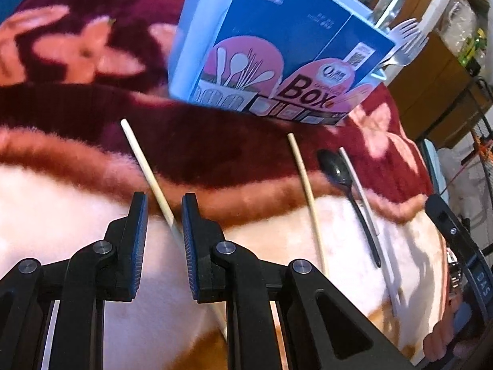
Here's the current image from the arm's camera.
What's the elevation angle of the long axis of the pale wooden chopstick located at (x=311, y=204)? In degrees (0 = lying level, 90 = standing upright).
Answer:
2°
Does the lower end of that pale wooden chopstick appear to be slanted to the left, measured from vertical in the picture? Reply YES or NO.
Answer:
NO
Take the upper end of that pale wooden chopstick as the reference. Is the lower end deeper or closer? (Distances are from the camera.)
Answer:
Closer
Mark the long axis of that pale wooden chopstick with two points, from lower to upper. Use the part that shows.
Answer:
(x=324, y=276) and (x=290, y=133)
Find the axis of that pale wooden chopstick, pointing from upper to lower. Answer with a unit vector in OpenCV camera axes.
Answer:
(0.20, 0.94, -0.29)
